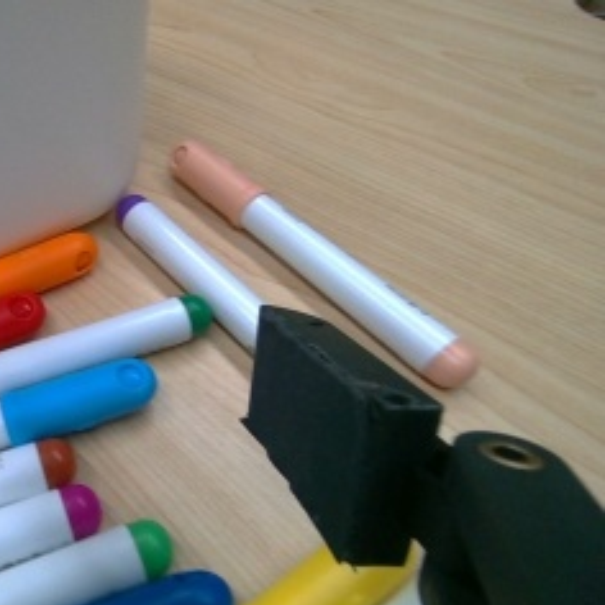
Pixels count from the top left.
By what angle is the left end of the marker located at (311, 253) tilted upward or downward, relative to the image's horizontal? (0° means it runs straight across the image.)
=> up by 38 deg
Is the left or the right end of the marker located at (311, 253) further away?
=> left
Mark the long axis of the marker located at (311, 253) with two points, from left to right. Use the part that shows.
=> (176, 149) and (468, 376)
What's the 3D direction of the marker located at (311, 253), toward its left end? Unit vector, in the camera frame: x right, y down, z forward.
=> (-0.70, -0.64, 0.31)
